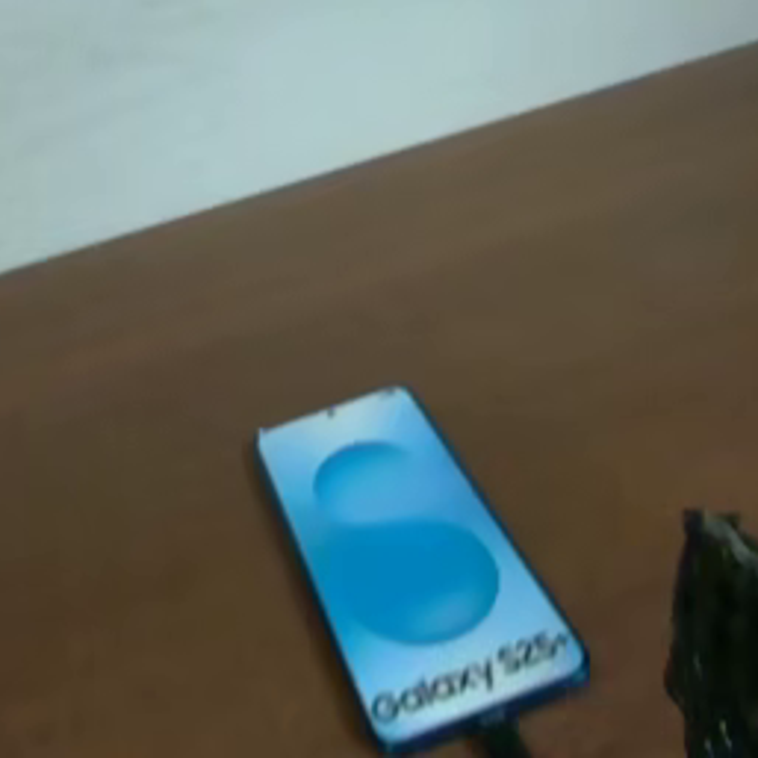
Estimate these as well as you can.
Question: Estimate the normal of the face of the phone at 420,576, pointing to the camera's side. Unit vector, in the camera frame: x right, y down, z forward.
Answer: (-0.13, -0.76, -0.64)

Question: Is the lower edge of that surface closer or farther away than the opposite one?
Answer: closer

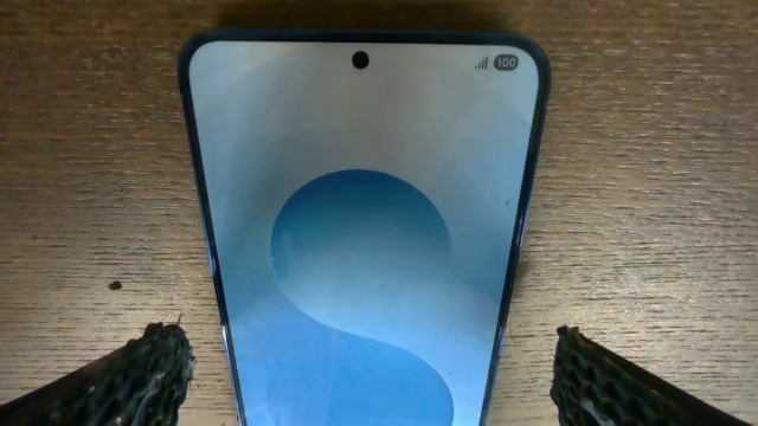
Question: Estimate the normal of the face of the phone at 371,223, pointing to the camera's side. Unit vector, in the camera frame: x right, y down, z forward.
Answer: (-0.03, 0.37, -0.93)

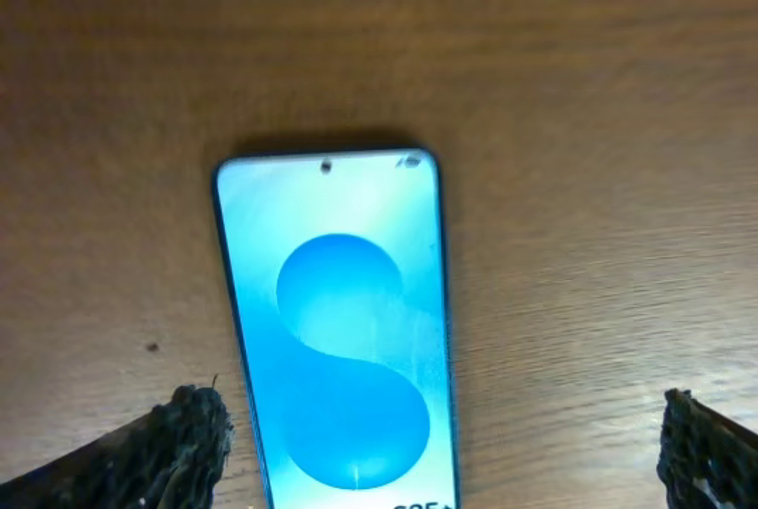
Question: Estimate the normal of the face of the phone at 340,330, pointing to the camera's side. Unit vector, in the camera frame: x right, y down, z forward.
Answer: (-0.07, 0.23, -0.97)

